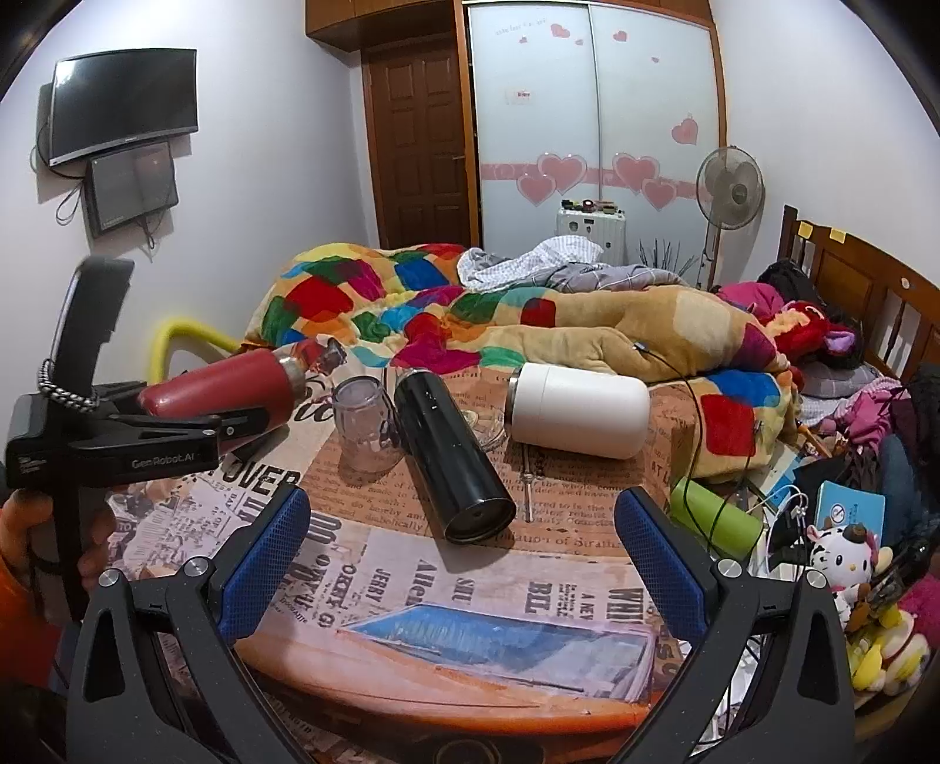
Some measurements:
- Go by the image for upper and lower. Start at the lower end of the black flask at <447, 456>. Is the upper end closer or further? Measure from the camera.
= further
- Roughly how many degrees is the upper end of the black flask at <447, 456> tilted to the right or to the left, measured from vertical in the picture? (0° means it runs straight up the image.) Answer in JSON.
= {"direction": "left", "degrees": 25}
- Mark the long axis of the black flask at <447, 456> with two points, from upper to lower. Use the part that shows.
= <410, 371> and <487, 539>
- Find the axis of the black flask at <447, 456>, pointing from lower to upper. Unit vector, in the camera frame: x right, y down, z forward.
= x=-0.36, y=-0.55, z=0.76
